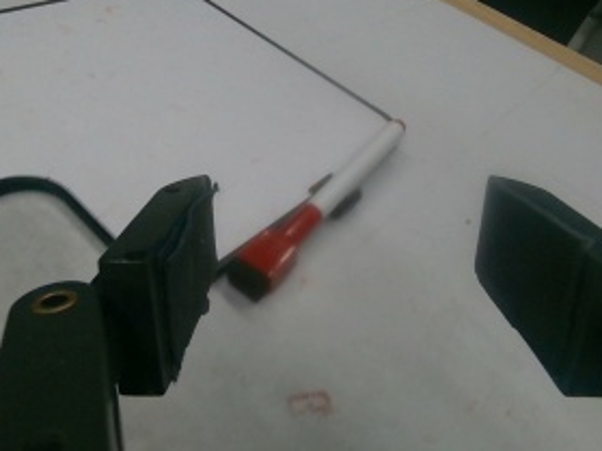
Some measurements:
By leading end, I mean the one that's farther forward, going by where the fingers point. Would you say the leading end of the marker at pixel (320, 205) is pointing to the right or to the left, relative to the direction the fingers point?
right
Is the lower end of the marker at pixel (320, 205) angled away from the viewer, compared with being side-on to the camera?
no
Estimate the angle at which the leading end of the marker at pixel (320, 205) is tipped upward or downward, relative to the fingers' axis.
19 deg up
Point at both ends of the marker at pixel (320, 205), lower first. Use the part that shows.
(236, 288) and (403, 122)
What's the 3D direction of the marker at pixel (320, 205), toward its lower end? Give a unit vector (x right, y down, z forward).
(-0.54, 0.54, -0.64)
